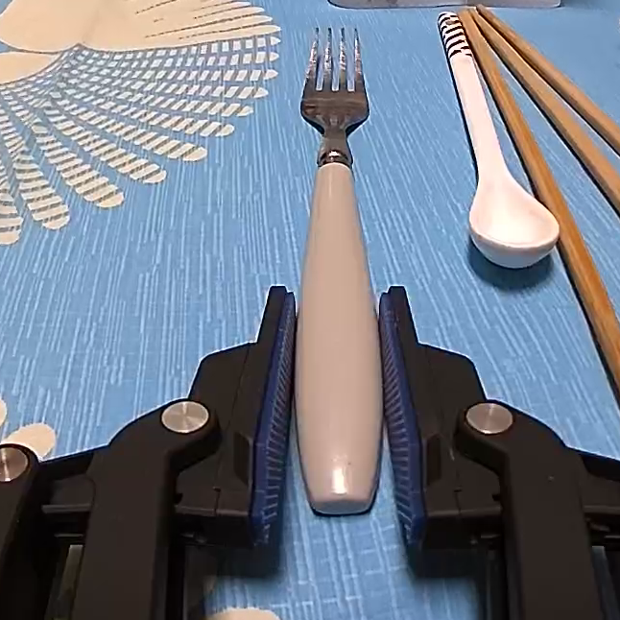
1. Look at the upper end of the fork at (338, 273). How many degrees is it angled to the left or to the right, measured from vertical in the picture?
To the left by 1 deg.
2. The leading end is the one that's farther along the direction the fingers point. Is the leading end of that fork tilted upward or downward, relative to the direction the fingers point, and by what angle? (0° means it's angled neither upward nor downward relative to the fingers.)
Upward by 15 deg.
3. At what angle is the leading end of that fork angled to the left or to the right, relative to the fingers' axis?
0 deg.
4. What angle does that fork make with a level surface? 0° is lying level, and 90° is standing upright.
3 deg.
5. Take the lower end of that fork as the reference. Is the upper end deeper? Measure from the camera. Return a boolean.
True
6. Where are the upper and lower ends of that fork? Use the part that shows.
(335, 28) and (341, 515)
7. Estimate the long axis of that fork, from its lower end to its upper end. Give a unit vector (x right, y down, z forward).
[0.03, -0.71, 0.71]
